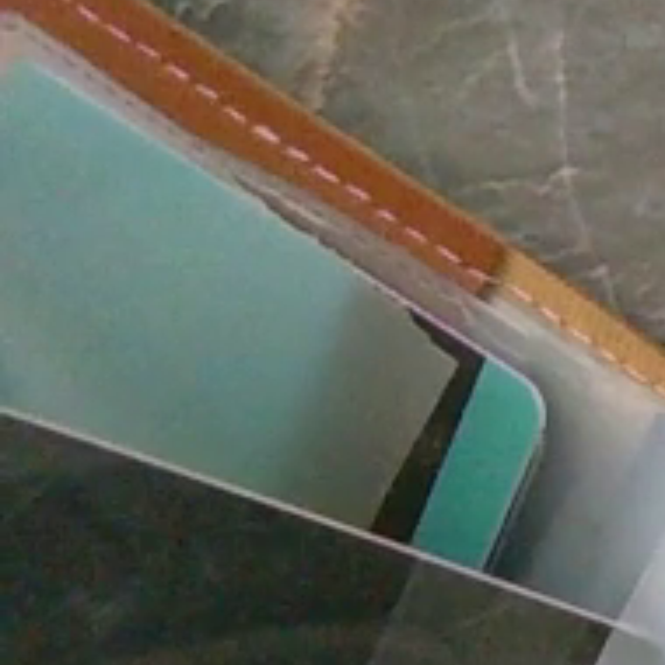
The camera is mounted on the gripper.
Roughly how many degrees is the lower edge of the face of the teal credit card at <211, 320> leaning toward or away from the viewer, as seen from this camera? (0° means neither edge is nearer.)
8 deg toward the viewer.

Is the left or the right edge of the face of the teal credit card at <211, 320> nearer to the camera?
The right edge.

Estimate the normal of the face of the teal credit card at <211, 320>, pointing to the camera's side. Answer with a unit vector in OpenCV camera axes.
x=-0.59, y=-0.11, z=-0.80

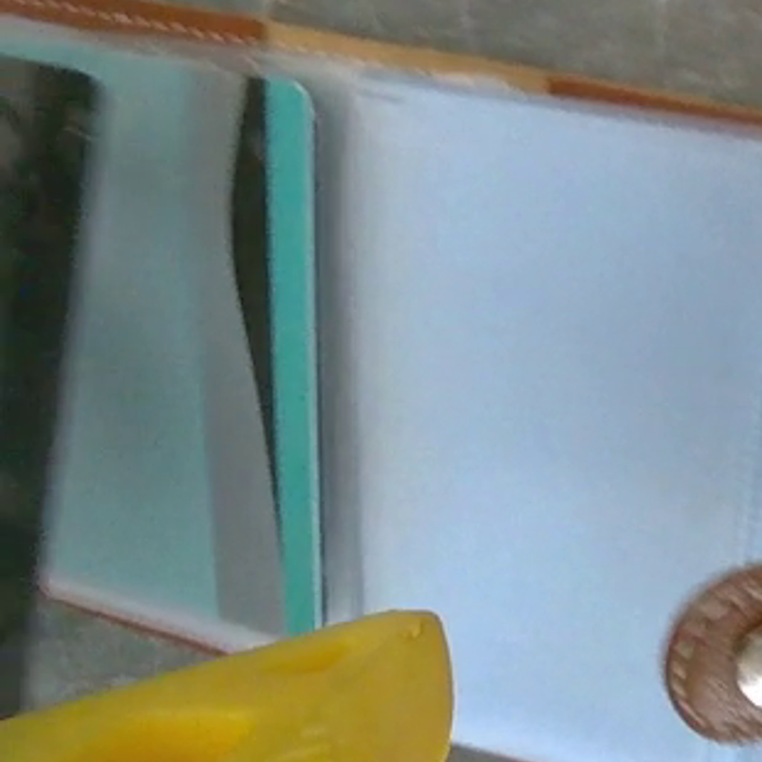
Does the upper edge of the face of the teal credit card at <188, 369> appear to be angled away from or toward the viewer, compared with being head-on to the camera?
Toward the viewer.

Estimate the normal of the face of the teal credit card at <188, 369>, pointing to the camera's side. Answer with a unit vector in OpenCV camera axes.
x=-0.62, y=0.31, z=-0.72

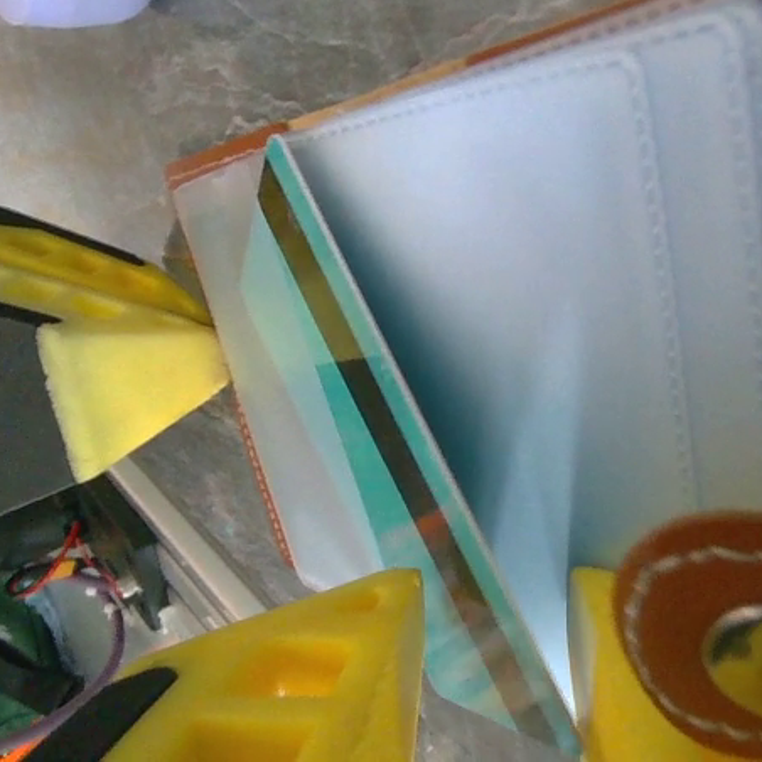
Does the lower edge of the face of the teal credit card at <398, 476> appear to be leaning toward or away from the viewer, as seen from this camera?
Away from the viewer.

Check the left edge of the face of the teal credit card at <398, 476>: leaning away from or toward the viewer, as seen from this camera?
Away from the viewer.

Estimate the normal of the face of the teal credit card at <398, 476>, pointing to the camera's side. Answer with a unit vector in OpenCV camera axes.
x=-0.83, y=0.33, z=-0.45

